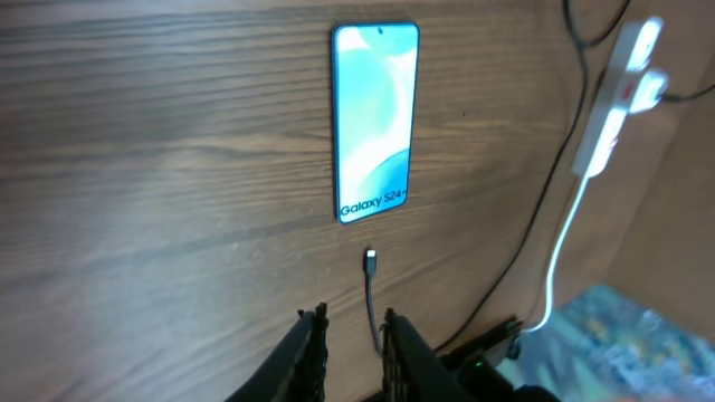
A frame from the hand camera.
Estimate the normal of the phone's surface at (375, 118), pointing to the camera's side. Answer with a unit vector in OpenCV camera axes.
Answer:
(0.54, 0.41, -0.73)
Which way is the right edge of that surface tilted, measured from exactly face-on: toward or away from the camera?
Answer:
Away
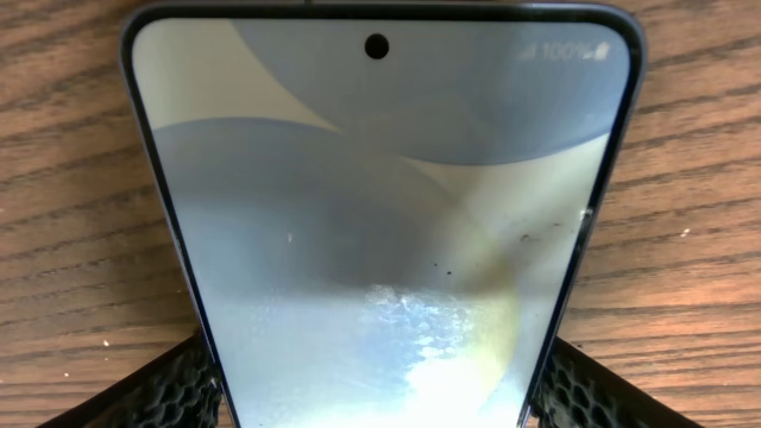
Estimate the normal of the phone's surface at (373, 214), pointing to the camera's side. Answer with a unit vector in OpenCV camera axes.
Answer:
(-0.03, 0.48, -0.88)
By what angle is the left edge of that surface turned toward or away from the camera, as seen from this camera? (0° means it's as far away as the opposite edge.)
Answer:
3 degrees away
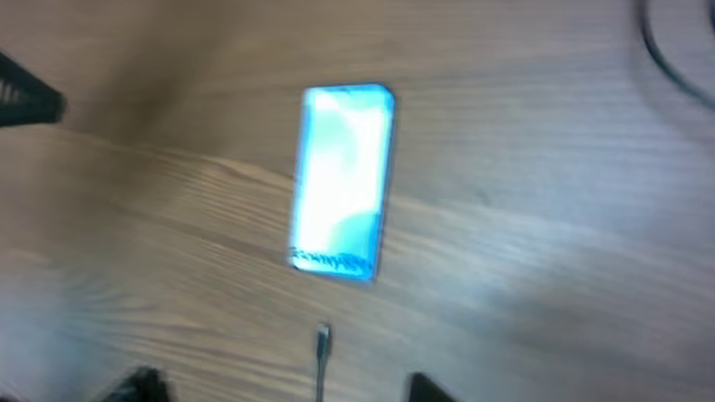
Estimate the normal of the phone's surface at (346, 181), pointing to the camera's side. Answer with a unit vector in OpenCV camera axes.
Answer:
(-0.37, -0.11, -0.92)
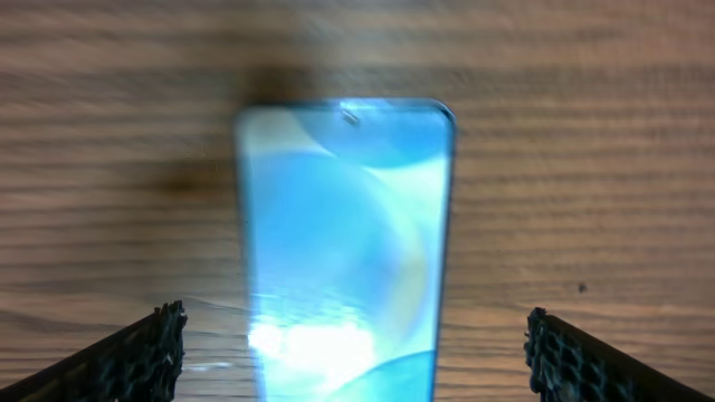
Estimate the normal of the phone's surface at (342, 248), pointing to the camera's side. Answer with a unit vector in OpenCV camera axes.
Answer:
(0.16, 0.27, -0.95)
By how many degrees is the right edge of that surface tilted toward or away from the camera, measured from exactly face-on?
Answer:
8 degrees away
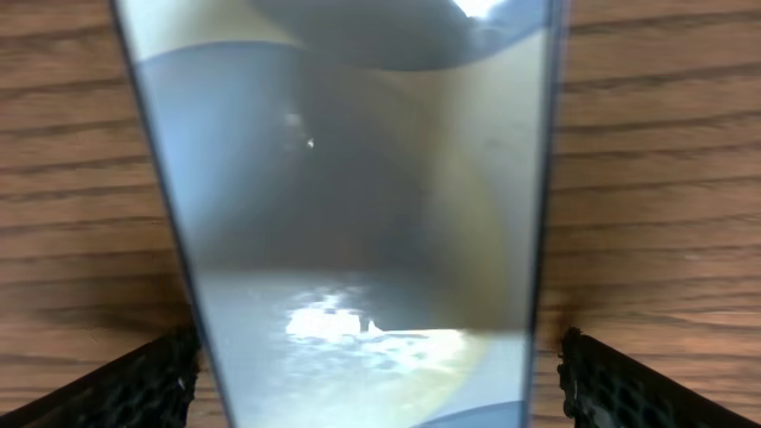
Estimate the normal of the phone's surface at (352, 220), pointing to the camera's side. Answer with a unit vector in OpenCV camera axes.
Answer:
(0.03, 0.34, -0.94)
